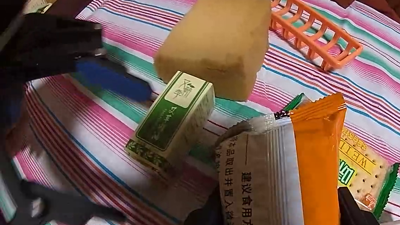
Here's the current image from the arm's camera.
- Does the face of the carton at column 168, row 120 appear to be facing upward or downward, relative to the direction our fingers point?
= Up.
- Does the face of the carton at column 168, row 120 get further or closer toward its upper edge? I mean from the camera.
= Further.
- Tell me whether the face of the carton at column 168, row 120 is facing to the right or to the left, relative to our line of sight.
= Left.
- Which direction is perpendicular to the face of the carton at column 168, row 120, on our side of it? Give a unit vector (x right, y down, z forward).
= [-0.13, -0.50, -0.85]
